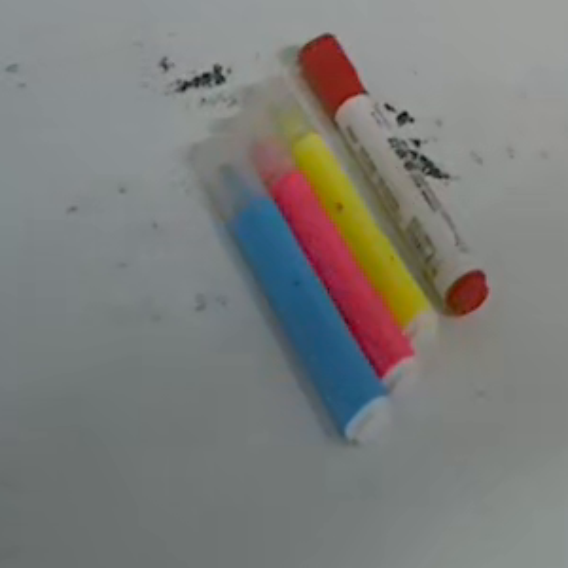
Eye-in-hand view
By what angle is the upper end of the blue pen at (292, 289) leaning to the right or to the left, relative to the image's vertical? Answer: left by 29 deg
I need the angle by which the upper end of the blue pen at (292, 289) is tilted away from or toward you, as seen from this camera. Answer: away by 39 deg
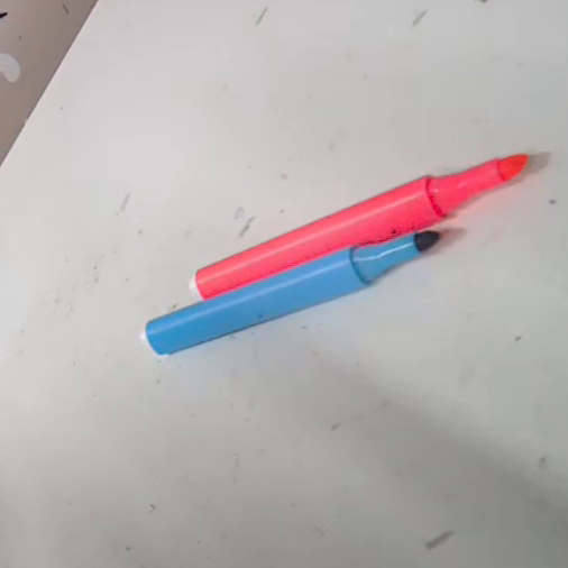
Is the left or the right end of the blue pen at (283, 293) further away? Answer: left
